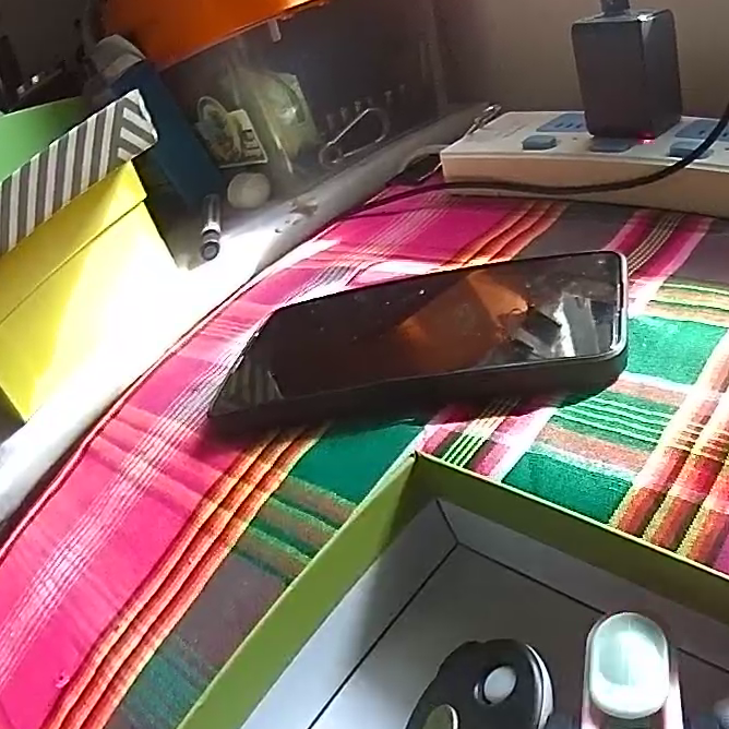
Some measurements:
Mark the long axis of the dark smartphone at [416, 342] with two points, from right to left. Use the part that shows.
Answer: [631, 313] and [205, 388]
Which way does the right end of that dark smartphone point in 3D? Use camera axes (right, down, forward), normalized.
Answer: (0.90, -0.15, -0.42)
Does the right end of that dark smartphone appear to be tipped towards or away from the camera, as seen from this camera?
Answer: towards the camera
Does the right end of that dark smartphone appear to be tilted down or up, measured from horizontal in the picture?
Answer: up
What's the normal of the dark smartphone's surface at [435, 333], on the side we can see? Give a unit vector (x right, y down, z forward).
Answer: (-0.37, -0.76, -0.53)
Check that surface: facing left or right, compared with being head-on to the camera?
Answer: left
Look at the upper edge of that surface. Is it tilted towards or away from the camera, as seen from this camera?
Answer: away from the camera
